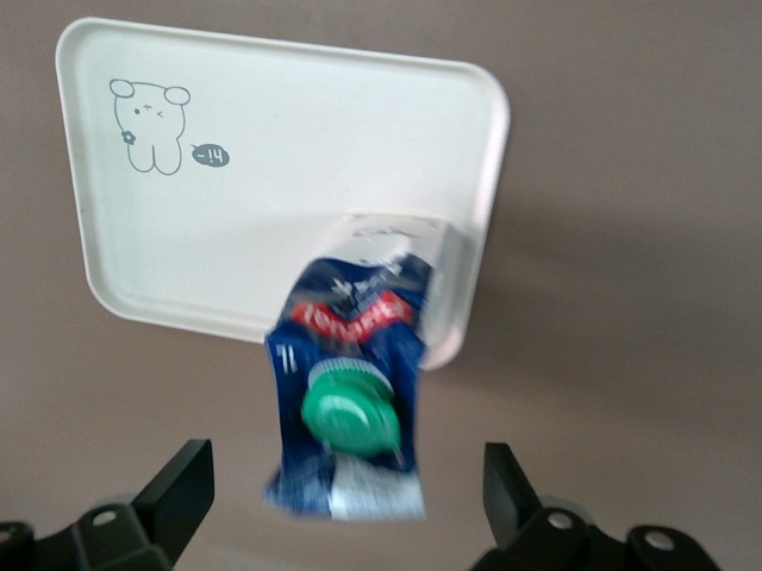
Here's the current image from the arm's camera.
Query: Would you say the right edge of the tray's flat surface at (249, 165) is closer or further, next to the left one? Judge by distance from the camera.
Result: closer
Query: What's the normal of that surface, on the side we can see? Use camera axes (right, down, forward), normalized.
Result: [-0.15, 0.36, -0.92]
